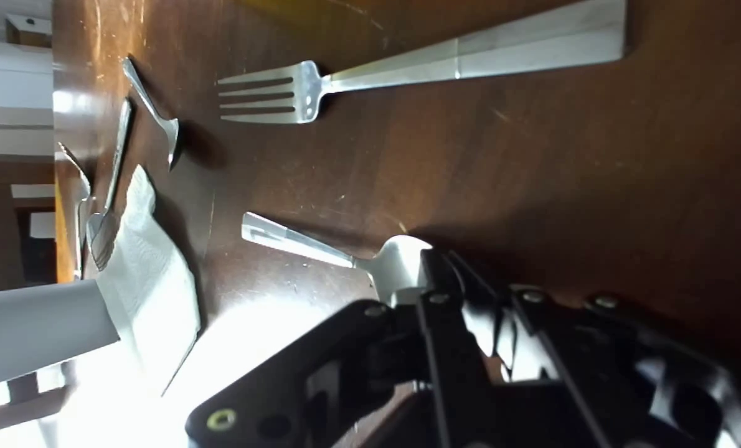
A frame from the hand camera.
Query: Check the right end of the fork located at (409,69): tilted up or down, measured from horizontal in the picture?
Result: Up.
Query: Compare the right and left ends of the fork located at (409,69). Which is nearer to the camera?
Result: Right.
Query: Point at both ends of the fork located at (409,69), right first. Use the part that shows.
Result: (625,26) and (218,108)
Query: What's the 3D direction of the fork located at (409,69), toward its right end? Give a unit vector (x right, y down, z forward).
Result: (0.74, 0.07, -0.67)
